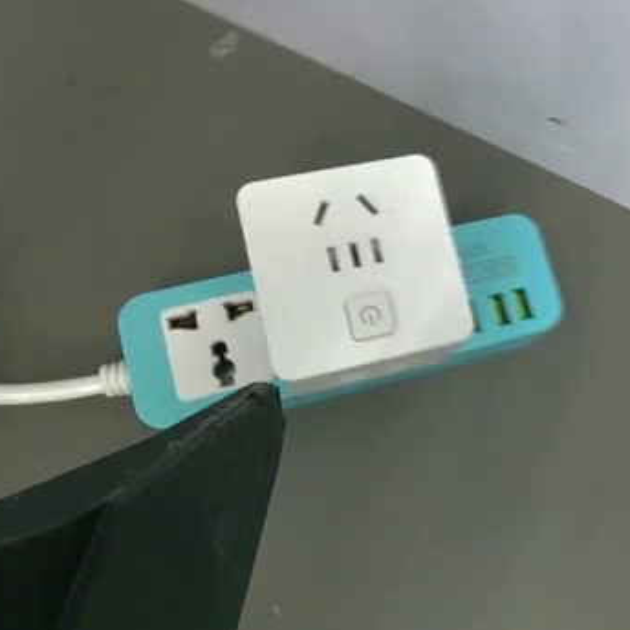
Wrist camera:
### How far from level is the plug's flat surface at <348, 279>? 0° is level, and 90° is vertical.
4 degrees

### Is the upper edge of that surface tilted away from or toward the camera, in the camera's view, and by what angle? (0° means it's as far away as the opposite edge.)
12 degrees away

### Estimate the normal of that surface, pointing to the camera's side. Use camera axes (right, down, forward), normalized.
[-0.01, -0.16, -0.99]

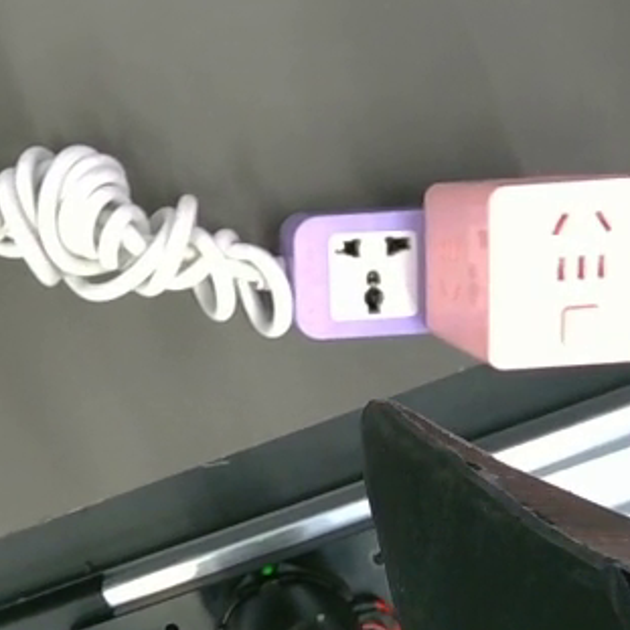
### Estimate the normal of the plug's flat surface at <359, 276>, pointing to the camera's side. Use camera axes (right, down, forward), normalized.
[0.19, 0.11, -0.98]

